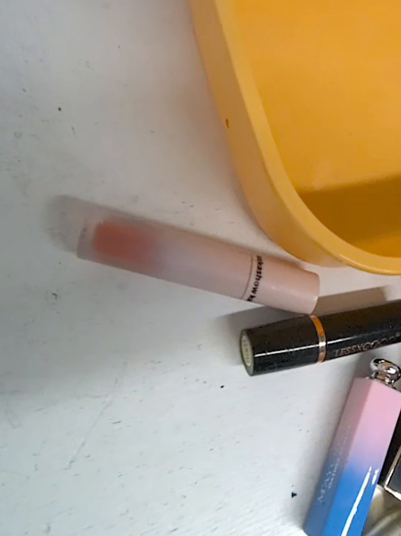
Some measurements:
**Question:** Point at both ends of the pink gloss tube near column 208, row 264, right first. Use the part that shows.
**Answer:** column 317, row 296 and column 81, row 228

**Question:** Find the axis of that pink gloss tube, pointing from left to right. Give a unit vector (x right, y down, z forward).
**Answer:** x=0.96, y=0.26, z=0.09

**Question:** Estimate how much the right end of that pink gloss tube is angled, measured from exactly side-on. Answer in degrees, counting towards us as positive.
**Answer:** -6

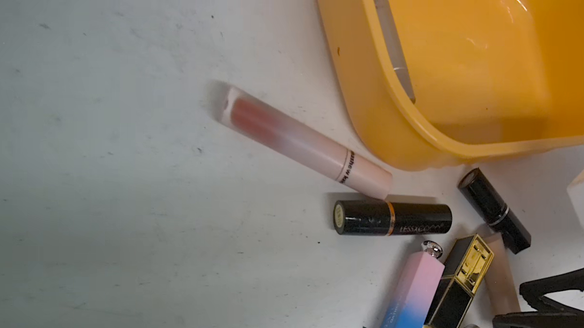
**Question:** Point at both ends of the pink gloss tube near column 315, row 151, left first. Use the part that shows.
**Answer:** column 224, row 103 and column 389, row 191

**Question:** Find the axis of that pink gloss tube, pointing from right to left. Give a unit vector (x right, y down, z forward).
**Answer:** x=-0.92, y=-0.39, z=-0.05

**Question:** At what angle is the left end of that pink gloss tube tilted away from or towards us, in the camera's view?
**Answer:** Towards us by 6 deg

